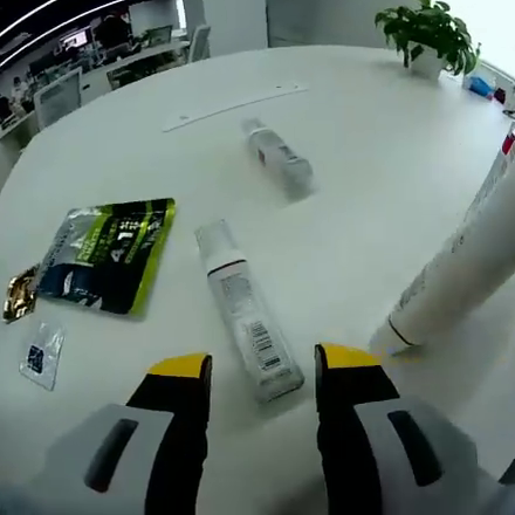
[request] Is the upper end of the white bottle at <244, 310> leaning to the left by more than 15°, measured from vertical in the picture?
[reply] Yep
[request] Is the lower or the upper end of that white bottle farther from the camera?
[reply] The upper end
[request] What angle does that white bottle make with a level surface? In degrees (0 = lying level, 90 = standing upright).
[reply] 3°
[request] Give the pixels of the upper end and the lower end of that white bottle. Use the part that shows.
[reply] <207, 224> and <285, 394>
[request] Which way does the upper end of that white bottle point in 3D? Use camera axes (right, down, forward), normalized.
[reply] [-0.40, -0.71, 0.58]
